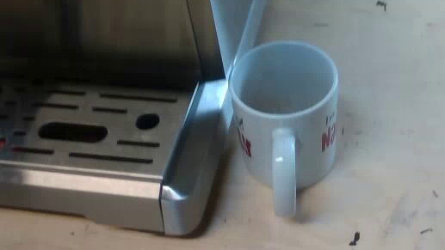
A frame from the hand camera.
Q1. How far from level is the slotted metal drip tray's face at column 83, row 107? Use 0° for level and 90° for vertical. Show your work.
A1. Normal (right, down, forward): x=-0.15, y=-0.67, z=-0.73
Up: x=-0.14, y=-0.66, z=-0.74
Result: 1 degree

